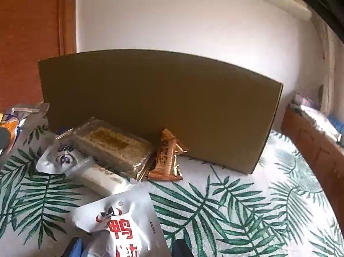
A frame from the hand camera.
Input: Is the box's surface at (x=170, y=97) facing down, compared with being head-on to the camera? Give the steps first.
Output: Normal (right, down, forward): [-0.17, 0.39, -0.91]
Result: Yes.
